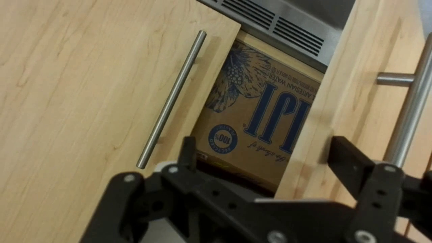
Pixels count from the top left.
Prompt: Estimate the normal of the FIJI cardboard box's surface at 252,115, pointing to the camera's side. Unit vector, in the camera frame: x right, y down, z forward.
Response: x=0.17, y=-0.07, z=-0.98

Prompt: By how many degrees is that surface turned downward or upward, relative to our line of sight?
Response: up by 6°

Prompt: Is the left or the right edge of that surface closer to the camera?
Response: left

